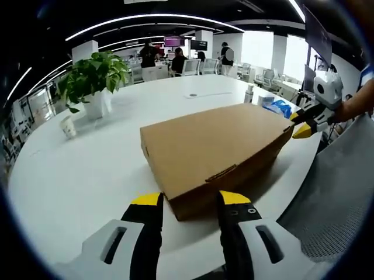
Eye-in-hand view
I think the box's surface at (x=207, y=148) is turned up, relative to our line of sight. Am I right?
Yes.
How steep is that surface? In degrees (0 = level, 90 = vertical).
0°.
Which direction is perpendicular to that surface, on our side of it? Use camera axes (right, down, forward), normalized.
(-0.02, -0.78, -0.63)
